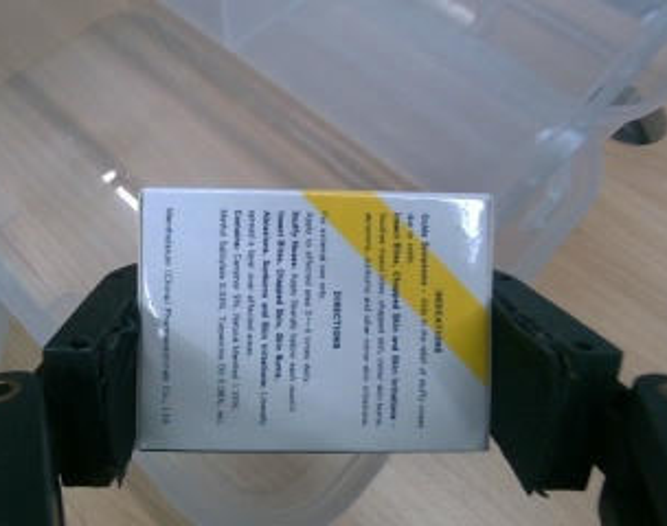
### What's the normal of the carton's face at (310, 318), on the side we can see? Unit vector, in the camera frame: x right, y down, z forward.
(0.15, -0.02, -0.99)

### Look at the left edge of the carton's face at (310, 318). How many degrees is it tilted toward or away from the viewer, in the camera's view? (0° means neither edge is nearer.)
6° toward the viewer

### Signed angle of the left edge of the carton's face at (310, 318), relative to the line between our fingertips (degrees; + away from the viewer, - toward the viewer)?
0

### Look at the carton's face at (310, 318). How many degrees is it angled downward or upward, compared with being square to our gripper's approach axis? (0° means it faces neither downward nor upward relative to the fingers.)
19° upward

